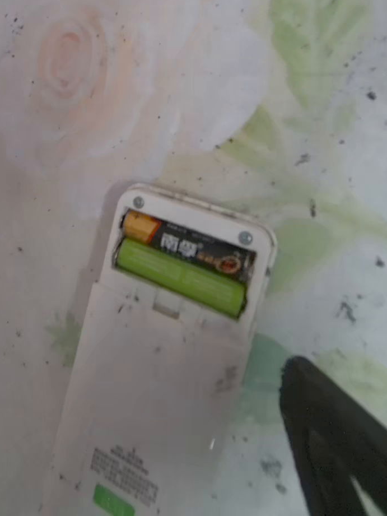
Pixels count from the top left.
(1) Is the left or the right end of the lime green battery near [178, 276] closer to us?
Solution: The right end
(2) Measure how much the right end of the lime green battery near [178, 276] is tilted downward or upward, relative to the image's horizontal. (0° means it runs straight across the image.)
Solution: 24 deg downward
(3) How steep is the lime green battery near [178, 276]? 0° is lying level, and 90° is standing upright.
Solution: 1 deg
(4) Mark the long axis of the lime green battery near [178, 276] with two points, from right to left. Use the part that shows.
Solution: [243, 306] and [118, 249]
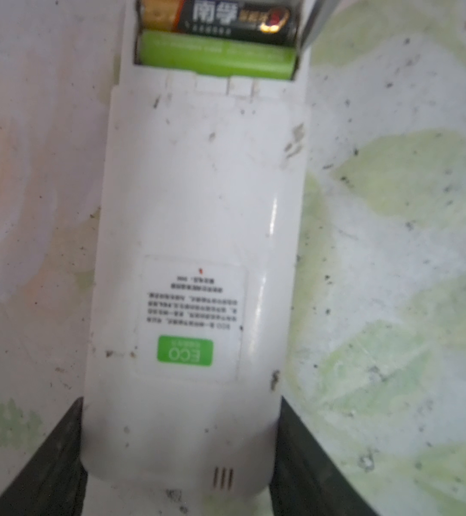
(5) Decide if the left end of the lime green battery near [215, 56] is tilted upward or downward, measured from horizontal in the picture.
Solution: Upward
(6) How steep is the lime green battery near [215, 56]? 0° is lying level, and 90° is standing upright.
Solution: 14 deg
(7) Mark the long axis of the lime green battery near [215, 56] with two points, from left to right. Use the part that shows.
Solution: [137, 45] and [294, 68]
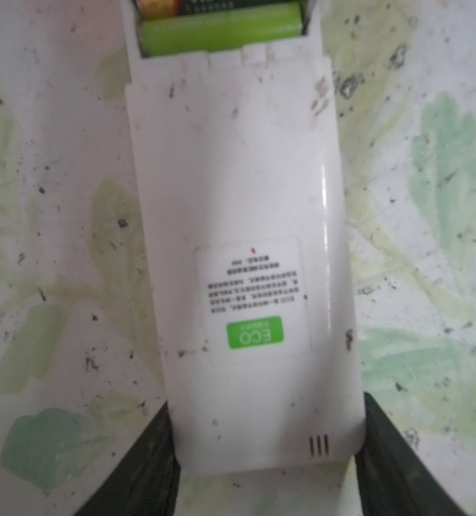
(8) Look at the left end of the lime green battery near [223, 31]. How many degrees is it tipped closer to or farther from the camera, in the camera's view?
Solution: 4 deg farther from the camera
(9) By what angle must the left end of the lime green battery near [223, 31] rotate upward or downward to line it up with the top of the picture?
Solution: Turn it 5 deg upward
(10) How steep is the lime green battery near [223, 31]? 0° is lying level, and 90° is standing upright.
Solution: 9 deg
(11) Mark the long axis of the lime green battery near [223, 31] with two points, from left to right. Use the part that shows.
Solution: [141, 39] and [302, 24]
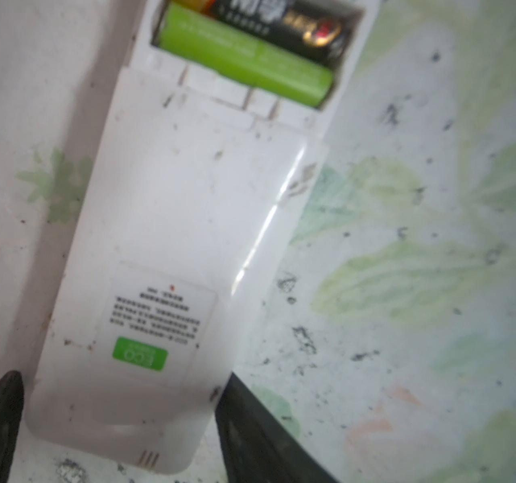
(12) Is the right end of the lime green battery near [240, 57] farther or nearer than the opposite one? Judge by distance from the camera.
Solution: Farther
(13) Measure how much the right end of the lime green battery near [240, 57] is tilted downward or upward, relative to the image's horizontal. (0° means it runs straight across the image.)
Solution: 23 deg downward
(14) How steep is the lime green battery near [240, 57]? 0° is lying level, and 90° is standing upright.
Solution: 1 deg
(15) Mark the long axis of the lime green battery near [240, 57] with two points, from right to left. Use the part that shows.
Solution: [327, 93] and [161, 23]
